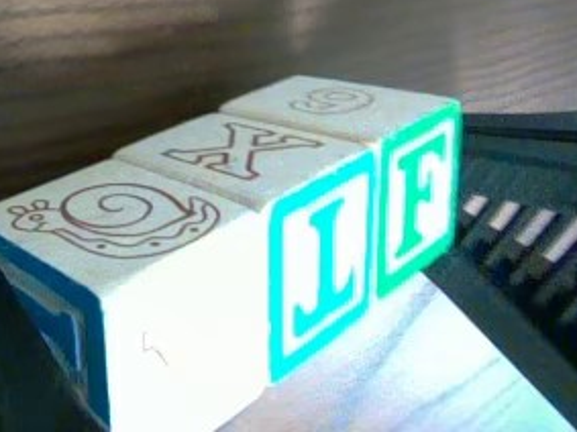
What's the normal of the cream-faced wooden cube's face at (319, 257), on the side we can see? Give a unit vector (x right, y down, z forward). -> [0.84, 0.26, -0.48]
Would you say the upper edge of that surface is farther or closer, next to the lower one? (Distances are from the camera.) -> closer
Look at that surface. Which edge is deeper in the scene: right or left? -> the right edge
